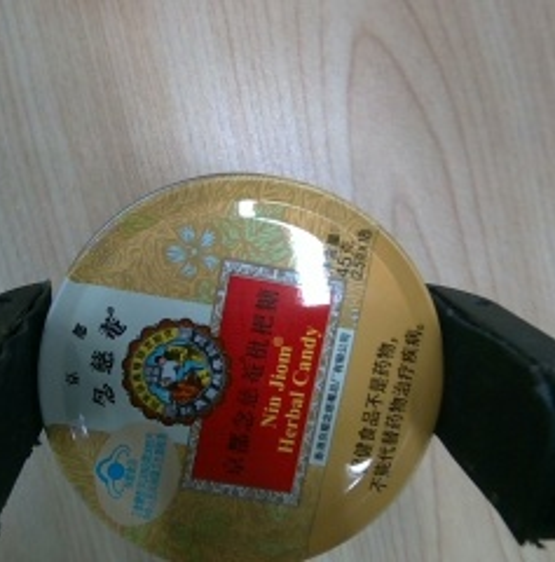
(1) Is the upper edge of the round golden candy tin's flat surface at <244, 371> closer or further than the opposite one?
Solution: Closer.
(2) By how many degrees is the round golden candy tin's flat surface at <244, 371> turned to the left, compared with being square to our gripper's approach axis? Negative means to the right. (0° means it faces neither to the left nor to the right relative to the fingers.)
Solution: 1
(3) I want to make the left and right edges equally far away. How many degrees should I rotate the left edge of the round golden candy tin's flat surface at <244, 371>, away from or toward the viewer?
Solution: Turn it away from the viewer by 6 degrees.
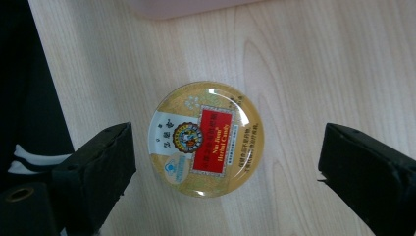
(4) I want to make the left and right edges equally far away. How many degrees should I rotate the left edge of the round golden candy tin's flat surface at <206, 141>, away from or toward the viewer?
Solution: Turn it away from the viewer by 5 degrees.
